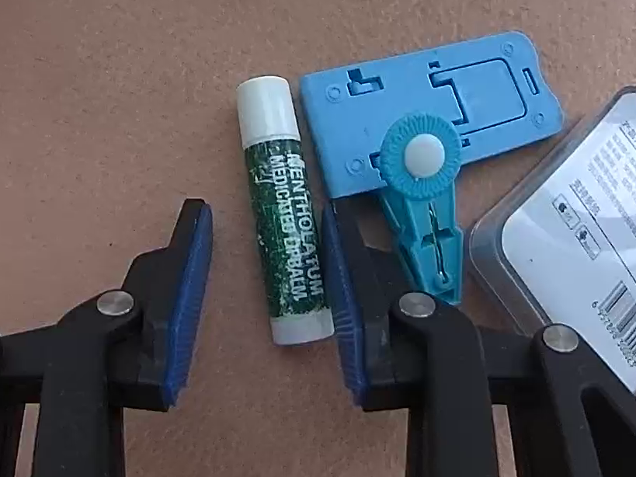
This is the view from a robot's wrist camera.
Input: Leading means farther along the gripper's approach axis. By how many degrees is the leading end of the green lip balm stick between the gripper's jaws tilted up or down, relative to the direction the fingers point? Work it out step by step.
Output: Ends: upper (x=262, y=76); lower (x=303, y=344)
Axis, lower to upper (right, down, forward): [-0.16, -0.98, 0.07]
Fingers: [-0.10, -0.54, 0.84]
Result: 52° up
